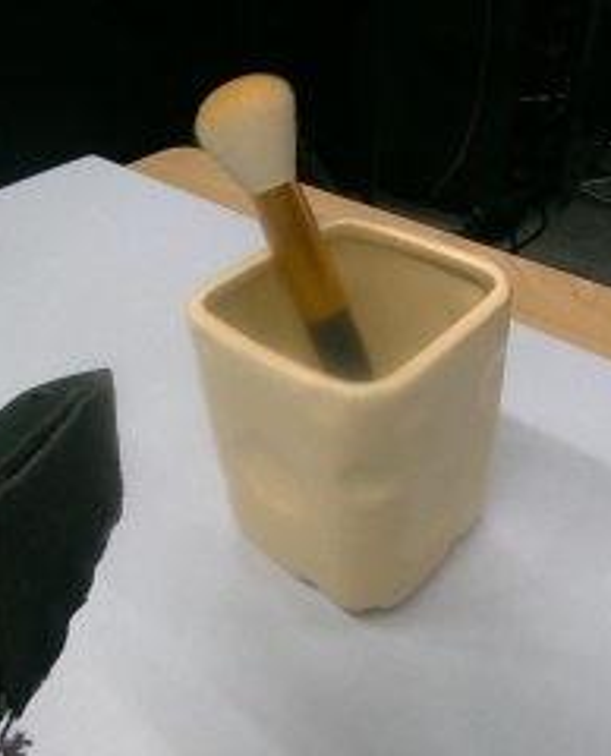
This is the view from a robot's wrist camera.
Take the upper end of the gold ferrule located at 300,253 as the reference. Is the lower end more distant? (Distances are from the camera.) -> yes
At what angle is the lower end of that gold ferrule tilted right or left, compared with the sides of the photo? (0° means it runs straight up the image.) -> right by 24°
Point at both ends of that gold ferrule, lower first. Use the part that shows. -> 328,316 and 271,188
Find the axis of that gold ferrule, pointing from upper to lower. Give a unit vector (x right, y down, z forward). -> [0.40, 0.84, 0.37]
